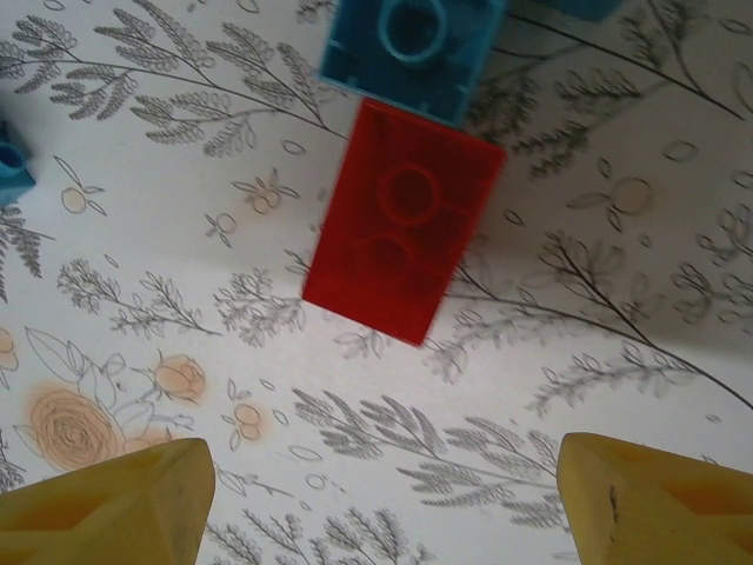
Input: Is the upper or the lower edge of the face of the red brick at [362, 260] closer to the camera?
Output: Upper.
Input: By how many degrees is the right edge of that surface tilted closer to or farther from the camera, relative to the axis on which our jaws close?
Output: 10 degrees closer.
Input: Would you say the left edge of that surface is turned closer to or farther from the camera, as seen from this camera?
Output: Farther.
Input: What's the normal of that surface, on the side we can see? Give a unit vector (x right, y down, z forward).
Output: [-0.18, 0.23, -0.96]
